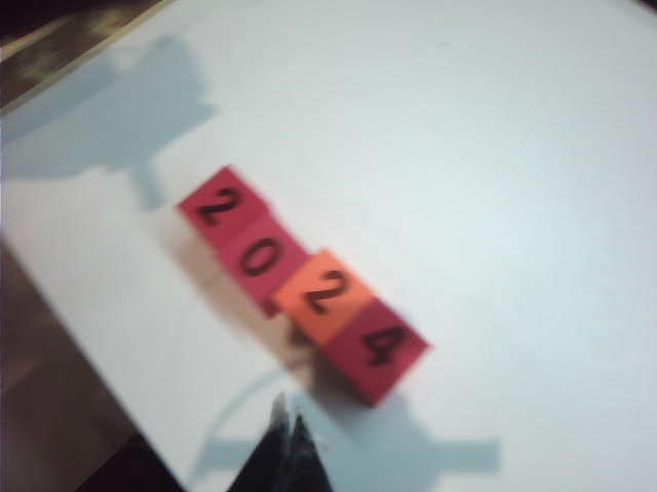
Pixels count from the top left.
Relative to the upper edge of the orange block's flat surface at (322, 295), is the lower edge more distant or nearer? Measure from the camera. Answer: Nearer.
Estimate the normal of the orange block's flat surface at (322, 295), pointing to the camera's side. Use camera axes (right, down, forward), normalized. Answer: [-0.07, -0.34, -0.94]
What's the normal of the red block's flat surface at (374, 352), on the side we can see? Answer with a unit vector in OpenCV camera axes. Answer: [-0.06, -0.32, -0.95]
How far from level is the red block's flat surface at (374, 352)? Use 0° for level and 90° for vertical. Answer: 2°.
